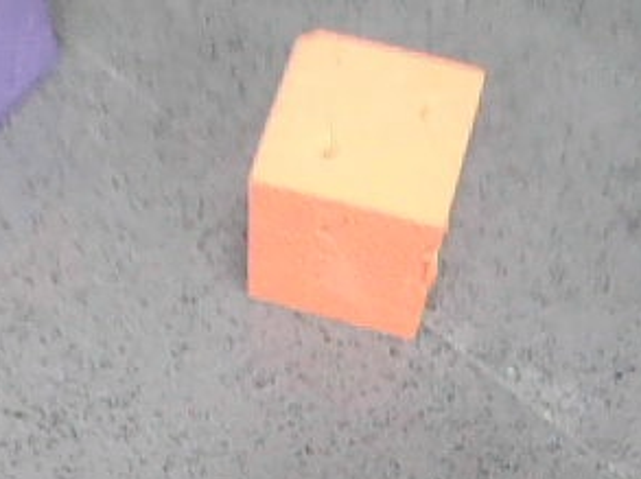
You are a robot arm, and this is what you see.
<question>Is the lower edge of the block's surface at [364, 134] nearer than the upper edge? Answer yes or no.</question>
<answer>yes</answer>
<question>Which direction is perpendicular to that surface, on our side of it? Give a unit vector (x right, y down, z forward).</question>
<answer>x=0.07, y=-0.61, z=-0.79</answer>
